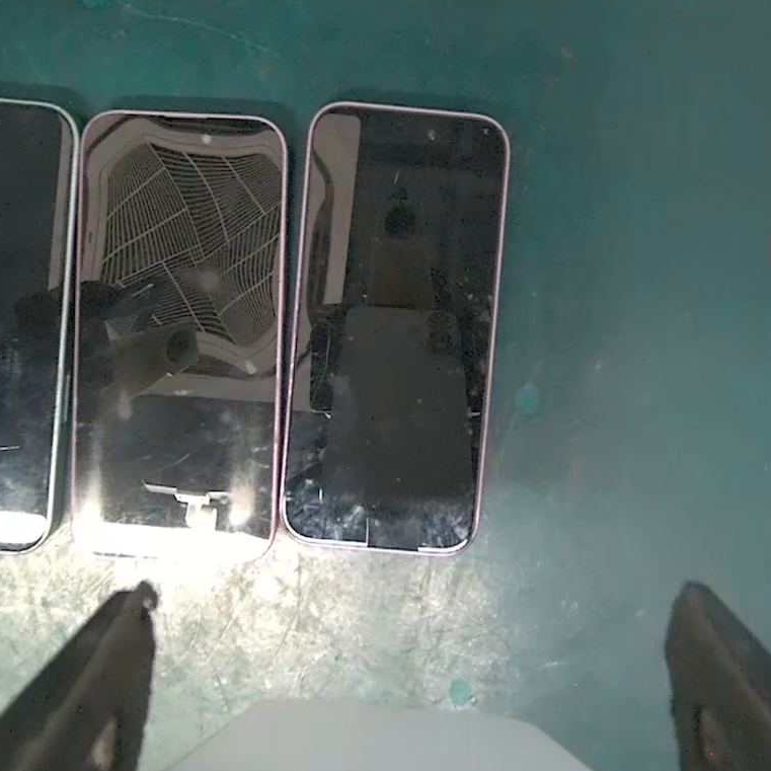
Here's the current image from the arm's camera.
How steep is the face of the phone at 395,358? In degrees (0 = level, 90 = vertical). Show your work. Normal (right, down, forward): x=-0.02, y=0.21, z=-0.98
Up: x=0.00, y=0.18, z=-0.98
Result: 2°
